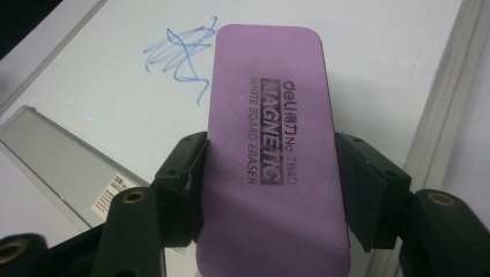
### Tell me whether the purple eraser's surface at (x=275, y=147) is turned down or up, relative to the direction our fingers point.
Up

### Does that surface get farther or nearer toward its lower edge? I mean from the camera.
Nearer

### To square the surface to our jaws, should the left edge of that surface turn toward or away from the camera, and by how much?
Turn it 2° toward the camera

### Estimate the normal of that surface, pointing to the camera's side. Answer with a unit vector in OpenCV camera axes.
x=-0.03, y=-0.39, z=-0.92

